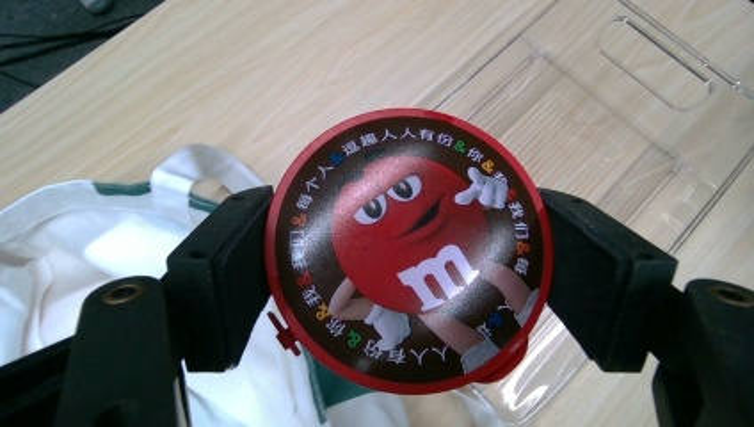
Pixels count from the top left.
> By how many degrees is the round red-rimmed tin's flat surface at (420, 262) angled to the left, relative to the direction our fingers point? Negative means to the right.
-2
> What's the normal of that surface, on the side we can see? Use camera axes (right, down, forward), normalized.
x=0.03, y=-0.17, z=-0.99
